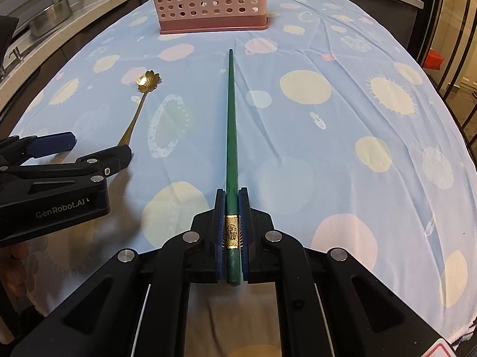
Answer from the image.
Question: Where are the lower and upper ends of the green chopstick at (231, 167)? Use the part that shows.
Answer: (232, 285) and (231, 49)

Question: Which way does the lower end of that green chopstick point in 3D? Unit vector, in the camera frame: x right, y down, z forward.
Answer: (0.03, 0.83, -0.56)

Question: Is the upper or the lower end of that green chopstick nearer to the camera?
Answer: lower

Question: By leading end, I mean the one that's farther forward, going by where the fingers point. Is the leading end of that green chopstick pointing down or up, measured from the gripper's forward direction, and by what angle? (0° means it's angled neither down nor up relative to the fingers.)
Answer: 32 deg up

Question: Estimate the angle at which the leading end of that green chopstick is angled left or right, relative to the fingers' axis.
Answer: 1 deg left

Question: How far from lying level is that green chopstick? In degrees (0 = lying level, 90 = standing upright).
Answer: 6 deg

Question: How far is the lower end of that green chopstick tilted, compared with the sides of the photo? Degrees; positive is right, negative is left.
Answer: 0

